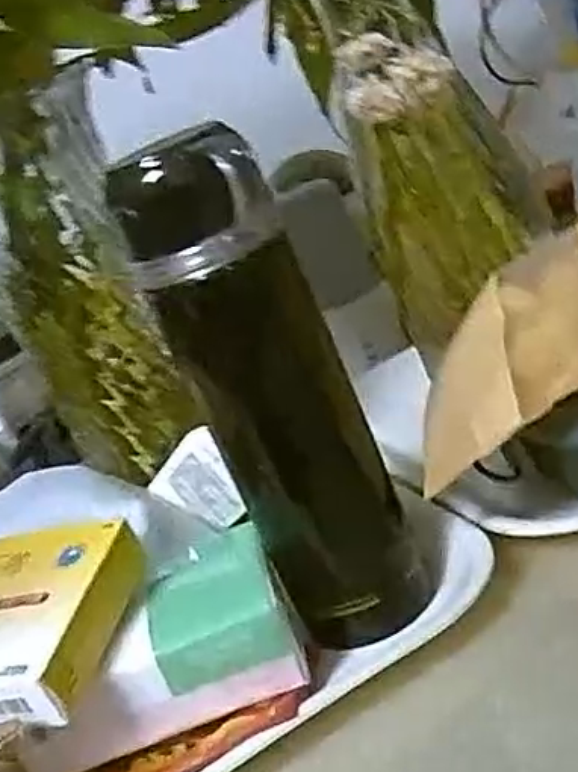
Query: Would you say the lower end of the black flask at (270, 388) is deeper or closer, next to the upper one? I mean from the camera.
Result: deeper
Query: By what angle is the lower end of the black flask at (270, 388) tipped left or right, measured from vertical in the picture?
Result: 22° right
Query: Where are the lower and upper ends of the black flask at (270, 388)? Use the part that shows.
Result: (374, 642) and (168, 138)
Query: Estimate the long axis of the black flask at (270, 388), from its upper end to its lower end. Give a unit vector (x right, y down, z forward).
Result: (0.35, 0.88, 0.31)
